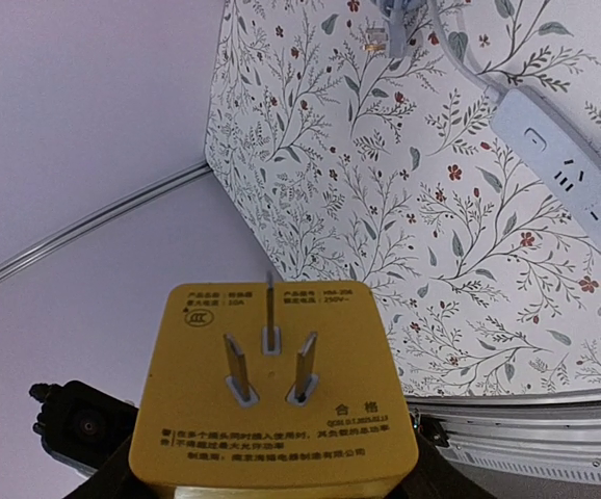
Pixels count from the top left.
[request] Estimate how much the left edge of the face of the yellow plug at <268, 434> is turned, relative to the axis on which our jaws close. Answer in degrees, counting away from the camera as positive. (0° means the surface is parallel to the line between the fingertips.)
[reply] -1
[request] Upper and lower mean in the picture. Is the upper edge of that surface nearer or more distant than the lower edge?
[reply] more distant
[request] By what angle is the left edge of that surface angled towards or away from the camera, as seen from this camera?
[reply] 0°
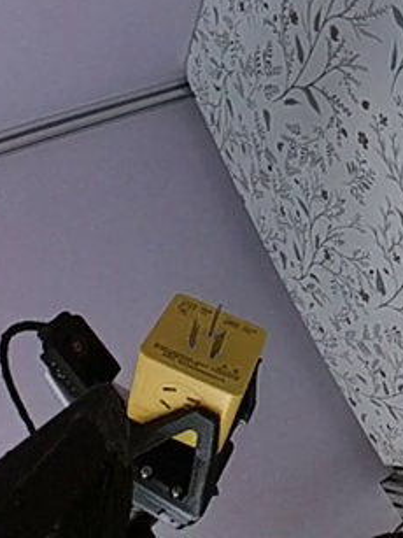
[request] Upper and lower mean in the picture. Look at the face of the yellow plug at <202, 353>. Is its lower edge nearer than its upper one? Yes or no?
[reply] yes
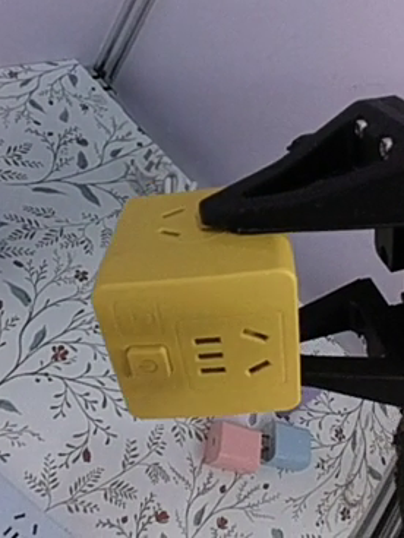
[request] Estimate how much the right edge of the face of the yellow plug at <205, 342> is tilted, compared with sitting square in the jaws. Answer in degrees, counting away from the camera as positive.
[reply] -3
